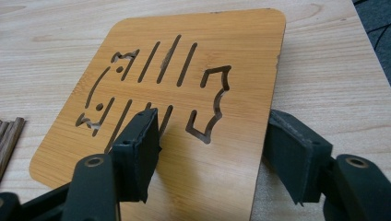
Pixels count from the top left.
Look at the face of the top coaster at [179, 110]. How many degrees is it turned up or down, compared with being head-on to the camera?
28° up

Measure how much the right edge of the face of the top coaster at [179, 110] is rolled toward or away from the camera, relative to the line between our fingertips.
16° toward

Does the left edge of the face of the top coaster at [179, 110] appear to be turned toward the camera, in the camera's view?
no

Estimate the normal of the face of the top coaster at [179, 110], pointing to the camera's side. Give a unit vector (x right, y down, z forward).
(-0.27, -0.44, -0.86)

